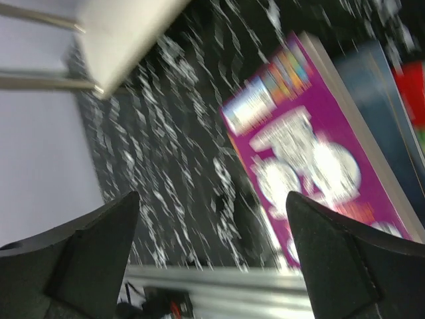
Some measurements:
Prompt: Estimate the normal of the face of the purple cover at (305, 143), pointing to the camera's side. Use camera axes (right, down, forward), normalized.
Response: x=-0.73, y=0.19, z=-0.66

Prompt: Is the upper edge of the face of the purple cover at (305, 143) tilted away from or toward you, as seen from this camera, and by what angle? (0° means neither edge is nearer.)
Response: 9° toward me.

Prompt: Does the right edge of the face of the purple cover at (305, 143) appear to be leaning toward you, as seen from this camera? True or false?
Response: True.

